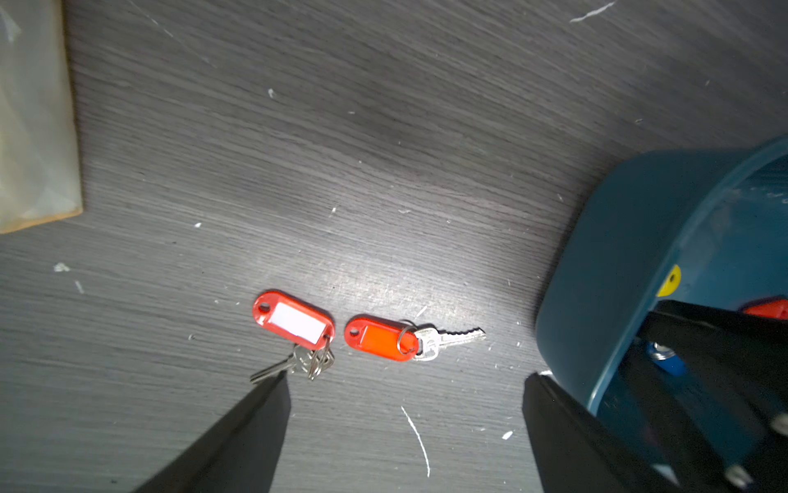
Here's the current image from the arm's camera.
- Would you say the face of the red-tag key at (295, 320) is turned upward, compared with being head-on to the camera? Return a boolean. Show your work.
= Normal (right, down, forward): x=0.13, y=0.29, z=-0.95
Result: false
